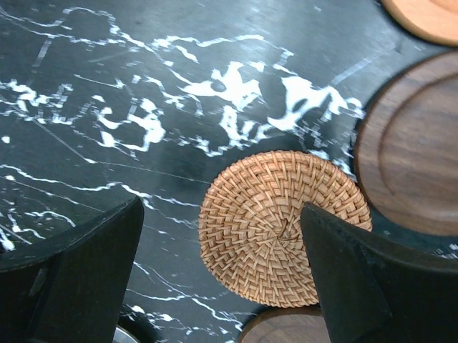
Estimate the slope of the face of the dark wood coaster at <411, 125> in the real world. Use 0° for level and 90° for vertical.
3°
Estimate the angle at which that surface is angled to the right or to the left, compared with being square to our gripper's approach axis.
to the left by 8°
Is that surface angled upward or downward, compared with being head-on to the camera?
downward
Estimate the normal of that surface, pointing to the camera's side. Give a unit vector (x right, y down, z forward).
x=-0.12, y=0.31, z=-0.94
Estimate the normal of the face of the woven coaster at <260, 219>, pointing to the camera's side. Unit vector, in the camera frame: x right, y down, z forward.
x=-0.18, y=0.25, z=-0.95
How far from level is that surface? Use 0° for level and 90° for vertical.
2°
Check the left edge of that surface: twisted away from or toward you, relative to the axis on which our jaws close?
away from me
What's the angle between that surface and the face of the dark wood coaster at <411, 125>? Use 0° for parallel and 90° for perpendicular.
5°
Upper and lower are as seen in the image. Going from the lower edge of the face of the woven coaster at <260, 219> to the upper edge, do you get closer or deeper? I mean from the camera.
closer
